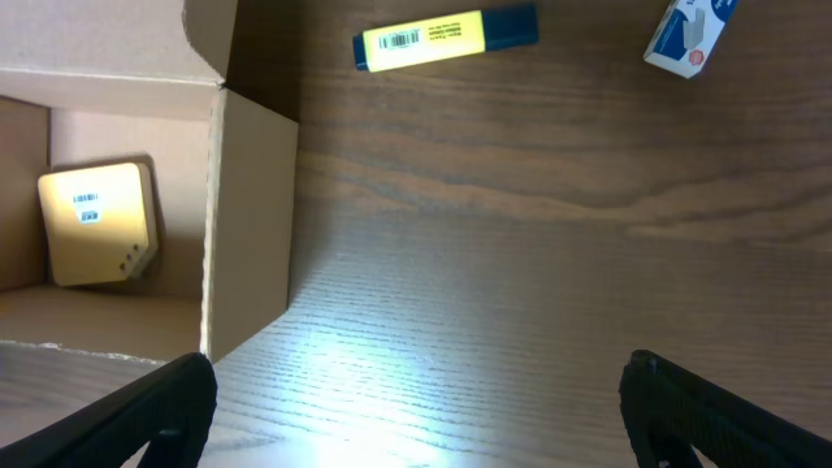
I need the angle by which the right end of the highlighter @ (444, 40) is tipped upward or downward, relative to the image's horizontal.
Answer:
upward by 8 degrees
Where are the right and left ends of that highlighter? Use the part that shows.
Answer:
(538, 26) and (354, 53)
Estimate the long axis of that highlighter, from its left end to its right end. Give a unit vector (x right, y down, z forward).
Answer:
x=0.99, y=-0.09, z=-0.12
